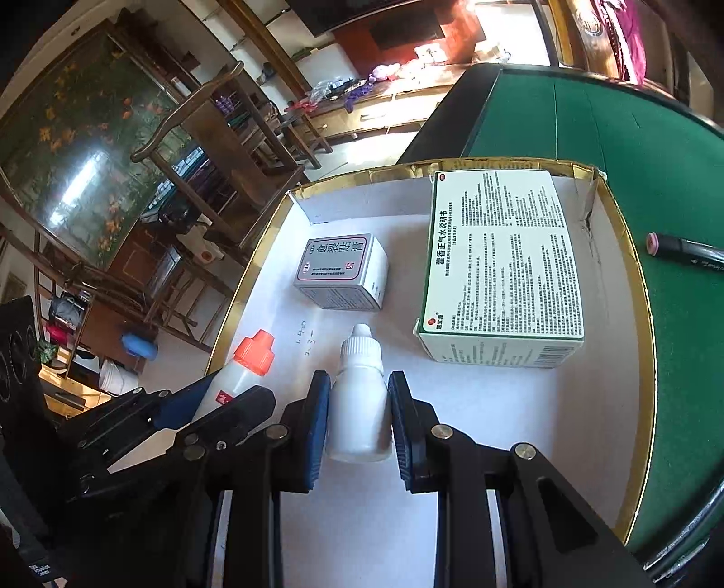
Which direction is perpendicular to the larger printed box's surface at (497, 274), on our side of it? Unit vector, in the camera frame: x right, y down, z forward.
x=-0.37, y=-0.46, z=-0.81

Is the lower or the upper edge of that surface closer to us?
the lower edge

